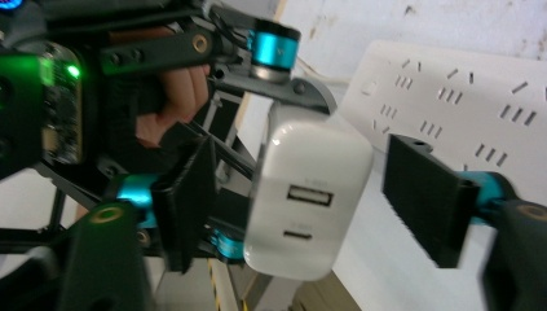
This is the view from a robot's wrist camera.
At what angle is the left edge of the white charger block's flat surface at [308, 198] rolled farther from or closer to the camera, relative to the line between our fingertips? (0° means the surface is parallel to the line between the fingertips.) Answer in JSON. {"direction": "farther", "degrees": 2}
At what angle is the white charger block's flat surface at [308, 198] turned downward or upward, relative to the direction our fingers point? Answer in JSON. {"direction": "down", "degrees": 3}
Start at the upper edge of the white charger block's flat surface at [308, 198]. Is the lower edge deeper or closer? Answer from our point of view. deeper
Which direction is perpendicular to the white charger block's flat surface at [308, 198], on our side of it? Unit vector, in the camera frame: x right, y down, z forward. [-0.03, 0.36, -0.93]
